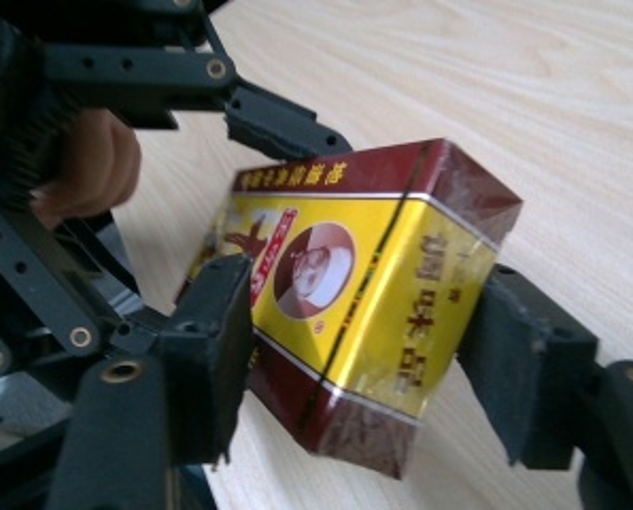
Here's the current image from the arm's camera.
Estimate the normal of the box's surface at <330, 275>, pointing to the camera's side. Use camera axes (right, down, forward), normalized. [-0.75, -0.36, -0.55]
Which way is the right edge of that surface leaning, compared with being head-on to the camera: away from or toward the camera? Toward
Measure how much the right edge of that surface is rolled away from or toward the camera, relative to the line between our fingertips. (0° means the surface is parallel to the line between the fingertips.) 50 degrees toward
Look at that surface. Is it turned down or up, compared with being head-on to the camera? Up
